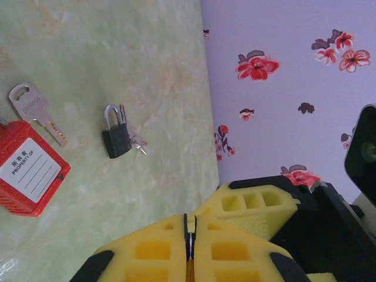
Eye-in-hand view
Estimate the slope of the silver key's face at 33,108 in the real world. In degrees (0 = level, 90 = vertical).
1 degree
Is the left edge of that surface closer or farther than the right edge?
closer
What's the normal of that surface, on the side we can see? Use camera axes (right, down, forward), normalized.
[0.95, -0.06, -0.31]
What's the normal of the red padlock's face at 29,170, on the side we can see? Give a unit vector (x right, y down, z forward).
[0.94, -0.05, -0.33]
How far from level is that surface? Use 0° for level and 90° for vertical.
0 degrees
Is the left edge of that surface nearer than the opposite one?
yes
